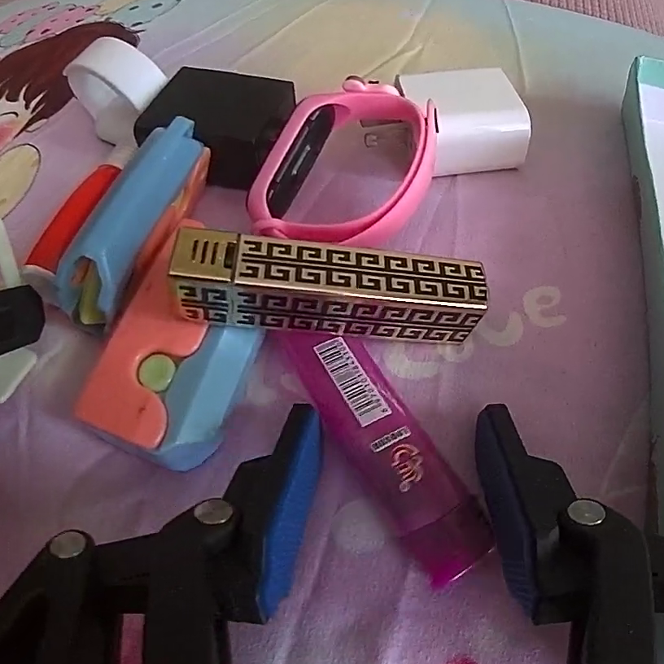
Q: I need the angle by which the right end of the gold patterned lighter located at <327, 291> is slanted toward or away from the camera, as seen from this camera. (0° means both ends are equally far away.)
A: 6° away
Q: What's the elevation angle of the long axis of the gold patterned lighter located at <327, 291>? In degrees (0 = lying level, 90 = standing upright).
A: 16°
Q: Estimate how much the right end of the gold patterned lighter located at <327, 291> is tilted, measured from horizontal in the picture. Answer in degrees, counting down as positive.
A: 7
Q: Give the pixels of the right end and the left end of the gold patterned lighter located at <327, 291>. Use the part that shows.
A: <487, 309> and <167, 272>
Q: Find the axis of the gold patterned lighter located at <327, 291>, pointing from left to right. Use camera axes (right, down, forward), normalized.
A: x=0.99, y=0.10, z=0.12
